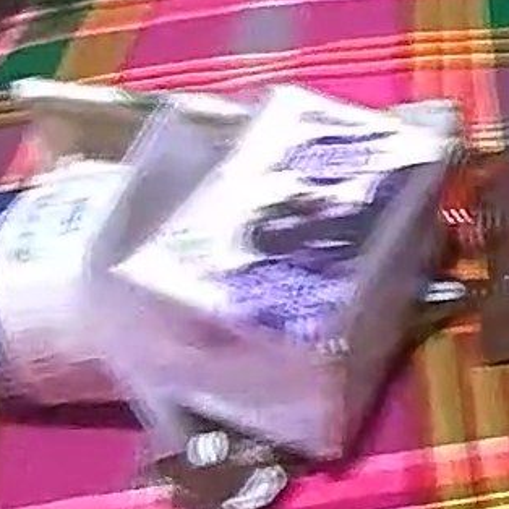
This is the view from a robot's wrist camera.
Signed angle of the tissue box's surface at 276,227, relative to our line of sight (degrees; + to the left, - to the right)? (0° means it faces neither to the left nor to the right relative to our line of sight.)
2
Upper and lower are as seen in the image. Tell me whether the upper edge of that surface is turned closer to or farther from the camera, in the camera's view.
farther
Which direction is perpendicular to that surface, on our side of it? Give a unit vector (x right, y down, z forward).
[-0.04, -0.75, -0.65]
